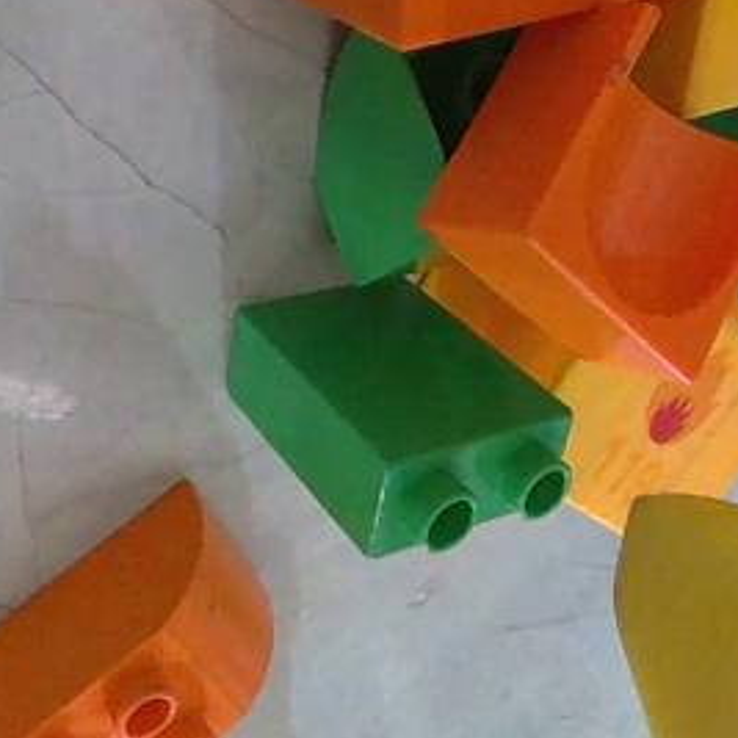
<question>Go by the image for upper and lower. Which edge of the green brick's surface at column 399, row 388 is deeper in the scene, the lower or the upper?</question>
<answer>upper</answer>
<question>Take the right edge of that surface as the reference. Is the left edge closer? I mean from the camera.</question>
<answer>yes</answer>
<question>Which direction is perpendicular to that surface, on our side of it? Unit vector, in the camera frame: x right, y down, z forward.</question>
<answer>(0.16, -0.81, -0.56)</answer>
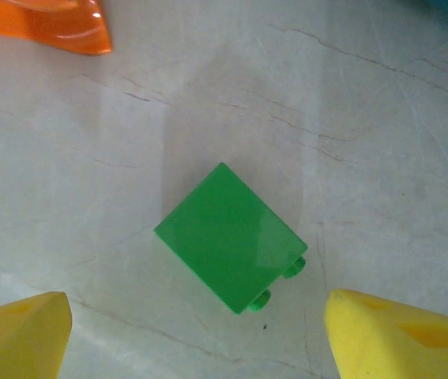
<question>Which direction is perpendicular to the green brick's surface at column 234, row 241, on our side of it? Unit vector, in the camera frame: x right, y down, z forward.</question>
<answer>(0.04, -0.01, -1.00)</answer>
